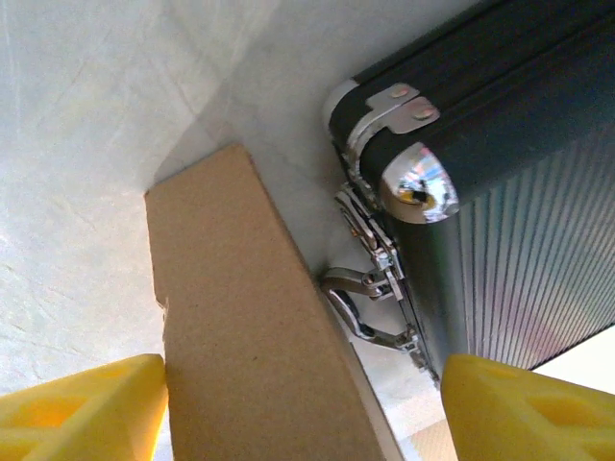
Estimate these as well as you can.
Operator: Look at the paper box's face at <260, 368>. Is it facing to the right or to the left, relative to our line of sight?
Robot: left
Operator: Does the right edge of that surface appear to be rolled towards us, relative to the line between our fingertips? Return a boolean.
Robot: true
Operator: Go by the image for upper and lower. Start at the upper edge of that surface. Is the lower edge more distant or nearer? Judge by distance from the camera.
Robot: nearer
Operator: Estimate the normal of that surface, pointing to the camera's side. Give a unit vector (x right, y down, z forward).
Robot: [-0.30, -0.58, -0.75]
